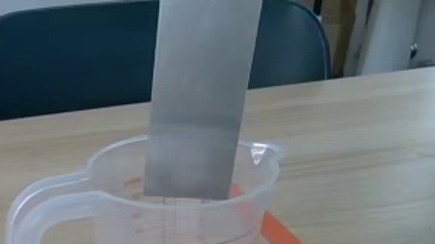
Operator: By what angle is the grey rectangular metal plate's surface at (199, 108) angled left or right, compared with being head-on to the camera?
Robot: 1 degree right.
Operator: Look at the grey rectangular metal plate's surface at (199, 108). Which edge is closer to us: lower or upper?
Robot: Upper.
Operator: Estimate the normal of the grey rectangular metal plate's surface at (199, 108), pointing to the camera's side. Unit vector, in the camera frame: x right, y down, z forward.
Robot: x=0.04, y=0.41, z=-0.91
